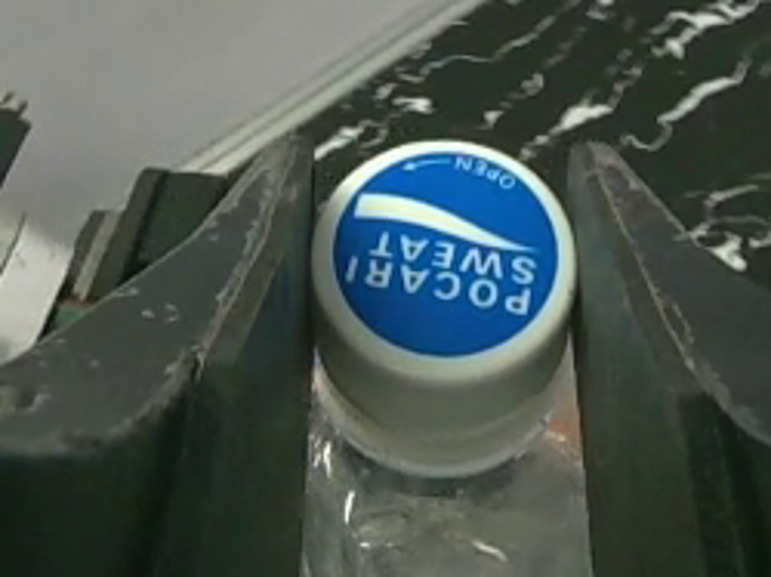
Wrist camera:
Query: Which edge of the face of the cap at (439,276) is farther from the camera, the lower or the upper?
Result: the upper edge
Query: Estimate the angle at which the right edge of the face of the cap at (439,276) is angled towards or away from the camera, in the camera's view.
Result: away from the camera by 4 degrees
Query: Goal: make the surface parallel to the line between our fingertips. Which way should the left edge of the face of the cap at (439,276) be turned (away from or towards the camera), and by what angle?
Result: turn it away from the camera by 5 degrees
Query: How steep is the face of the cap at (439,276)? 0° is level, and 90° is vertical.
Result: 19 degrees
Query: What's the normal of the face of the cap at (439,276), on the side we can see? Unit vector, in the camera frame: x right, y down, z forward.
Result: (0.03, -0.39, -0.92)
